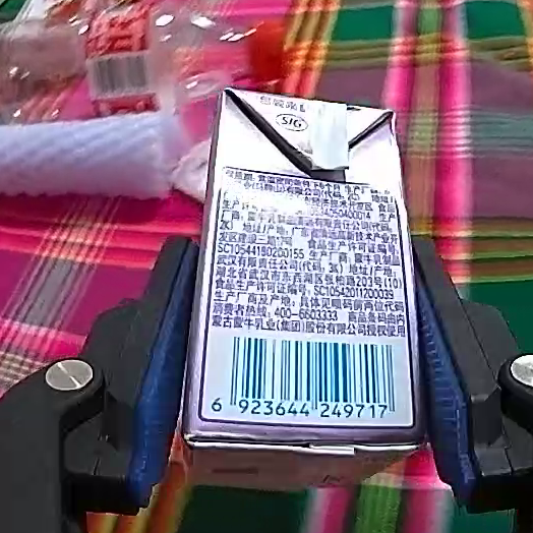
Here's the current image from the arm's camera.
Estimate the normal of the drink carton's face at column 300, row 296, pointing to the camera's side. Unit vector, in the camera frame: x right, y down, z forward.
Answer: x=0.08, y=-0.43, z=-0.90
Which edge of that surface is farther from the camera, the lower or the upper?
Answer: Upper.
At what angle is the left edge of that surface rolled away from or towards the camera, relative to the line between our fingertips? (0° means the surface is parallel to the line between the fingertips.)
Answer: 6° towards.
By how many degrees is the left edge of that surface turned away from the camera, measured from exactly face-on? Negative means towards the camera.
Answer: -8
